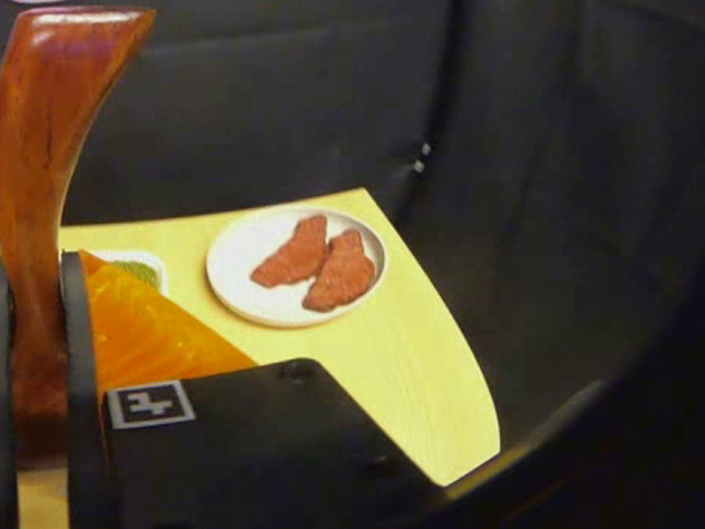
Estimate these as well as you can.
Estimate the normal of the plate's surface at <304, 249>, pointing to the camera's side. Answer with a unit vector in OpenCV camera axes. [0.13, -0.57, -0.81]
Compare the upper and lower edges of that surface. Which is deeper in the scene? the upper edge
